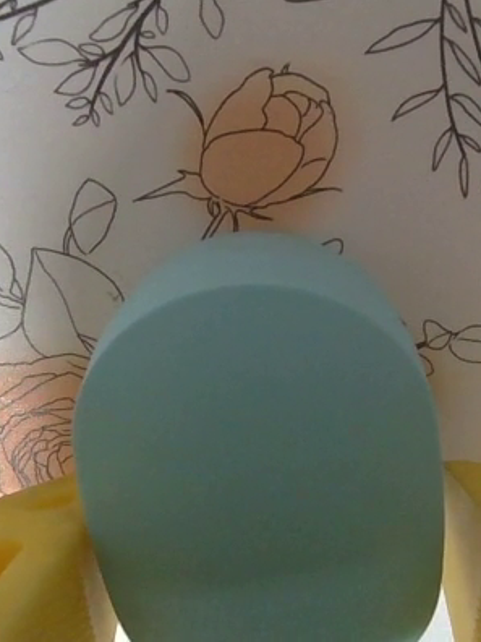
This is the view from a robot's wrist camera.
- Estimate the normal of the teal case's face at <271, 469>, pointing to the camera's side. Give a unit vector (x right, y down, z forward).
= [-0.01, 0.38, -0.93]
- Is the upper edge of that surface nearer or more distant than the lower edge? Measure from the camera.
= nearer
